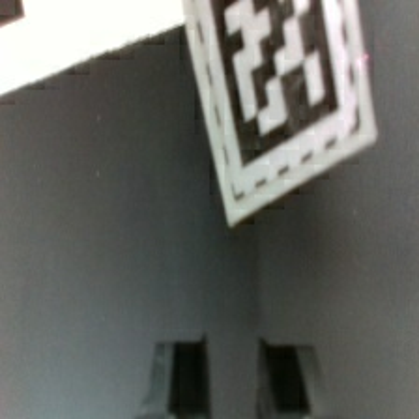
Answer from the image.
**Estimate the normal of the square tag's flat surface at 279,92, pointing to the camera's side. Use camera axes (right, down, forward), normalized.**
[0.01, 0.32, -0.95]

